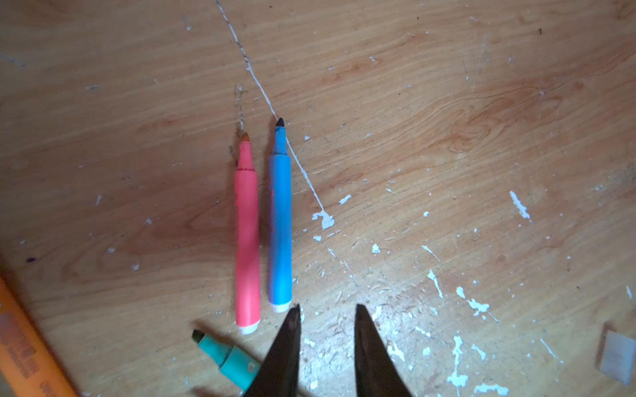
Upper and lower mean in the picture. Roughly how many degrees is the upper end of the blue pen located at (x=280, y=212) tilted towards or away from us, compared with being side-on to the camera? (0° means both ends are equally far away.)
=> 0 degrees
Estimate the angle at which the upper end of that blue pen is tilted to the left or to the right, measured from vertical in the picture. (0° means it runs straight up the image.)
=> 0 degrees
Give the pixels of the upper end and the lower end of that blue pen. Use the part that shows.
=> (x=280, y=118) and (x=280, y=312)
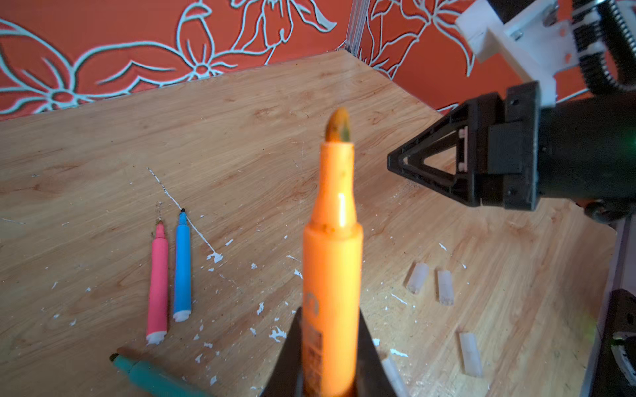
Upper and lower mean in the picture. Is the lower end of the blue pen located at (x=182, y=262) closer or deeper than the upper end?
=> closer
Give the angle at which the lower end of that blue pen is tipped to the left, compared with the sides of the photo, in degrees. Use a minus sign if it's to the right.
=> 1
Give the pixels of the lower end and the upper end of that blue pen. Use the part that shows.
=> (x=181, y=321) and (x=183, y=208)
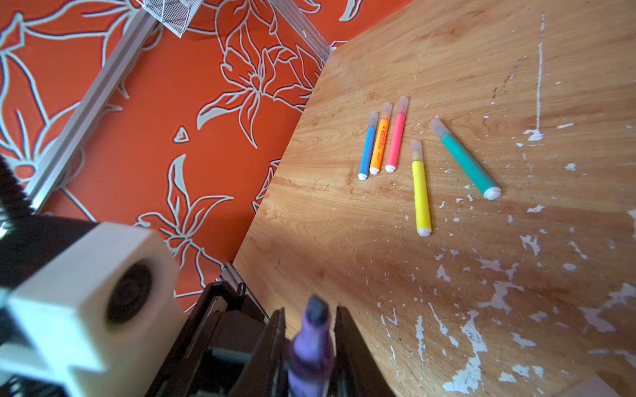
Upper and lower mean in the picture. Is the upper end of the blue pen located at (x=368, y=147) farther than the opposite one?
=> yes
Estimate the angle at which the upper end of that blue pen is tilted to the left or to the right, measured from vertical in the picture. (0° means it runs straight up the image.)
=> to the right by 10 degrees
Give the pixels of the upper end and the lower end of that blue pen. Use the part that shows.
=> (x=375, y=111) and (x=362, y=180)
